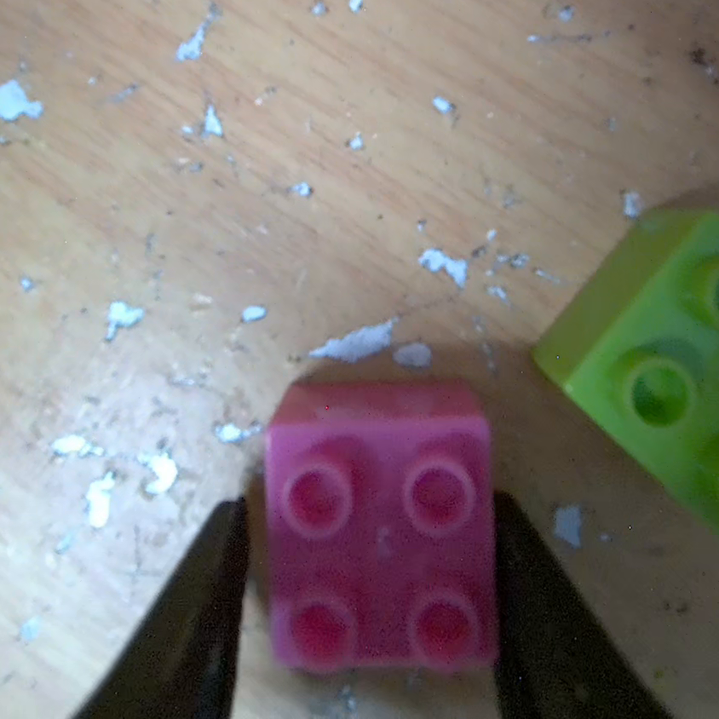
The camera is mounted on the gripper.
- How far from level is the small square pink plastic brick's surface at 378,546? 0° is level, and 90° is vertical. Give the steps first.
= Normal (right, down, forward): (-0.02, 0.23, -0.97)
Up: (-0.02, 0.22, -0.97)
Result: 1°
